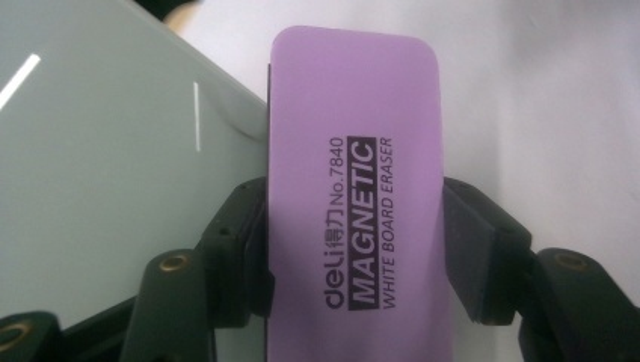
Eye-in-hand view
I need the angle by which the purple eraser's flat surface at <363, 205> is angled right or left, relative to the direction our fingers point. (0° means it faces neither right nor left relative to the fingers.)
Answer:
right by 10°
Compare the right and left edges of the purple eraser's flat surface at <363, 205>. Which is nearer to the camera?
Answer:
the left edge
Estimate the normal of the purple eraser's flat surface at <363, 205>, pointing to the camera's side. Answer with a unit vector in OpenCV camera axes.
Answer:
(0.16, -0.12, -0.98)
